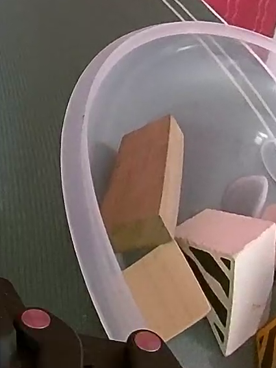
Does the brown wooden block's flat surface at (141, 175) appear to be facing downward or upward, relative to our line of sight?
Upward
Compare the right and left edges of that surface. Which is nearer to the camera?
The right edge
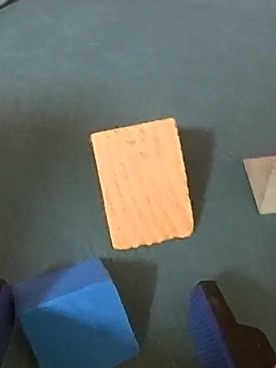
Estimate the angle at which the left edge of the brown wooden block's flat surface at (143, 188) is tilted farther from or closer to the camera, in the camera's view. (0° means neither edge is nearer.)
6 degrees closer to the camera
